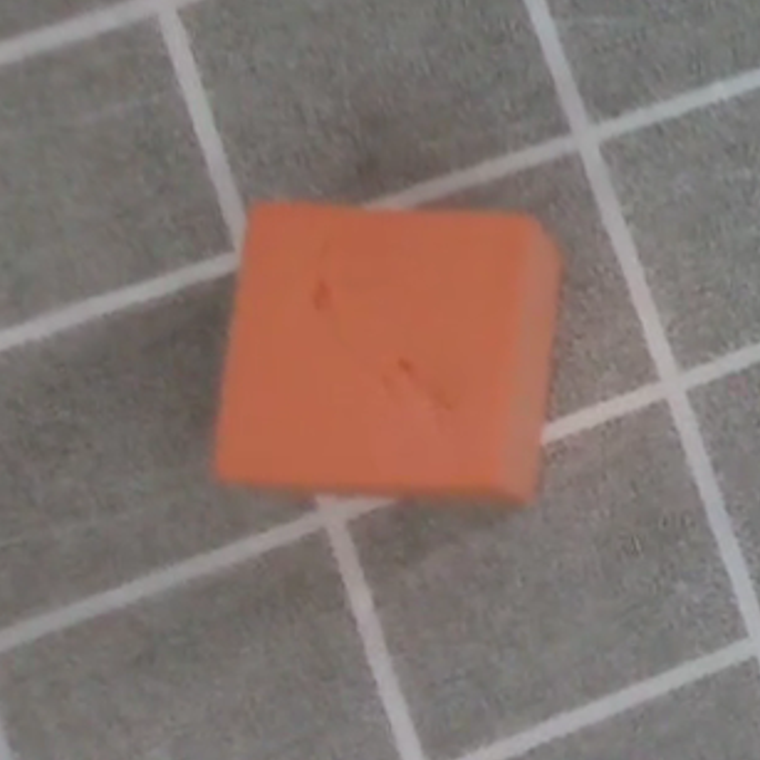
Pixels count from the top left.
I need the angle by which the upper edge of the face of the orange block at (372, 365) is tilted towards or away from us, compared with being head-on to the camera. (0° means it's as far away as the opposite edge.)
away from us by 8°

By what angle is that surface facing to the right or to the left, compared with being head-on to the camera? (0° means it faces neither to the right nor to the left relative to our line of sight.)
to the left by 9°

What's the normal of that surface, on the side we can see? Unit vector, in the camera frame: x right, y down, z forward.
[-0.16, -0.13, -0.98]

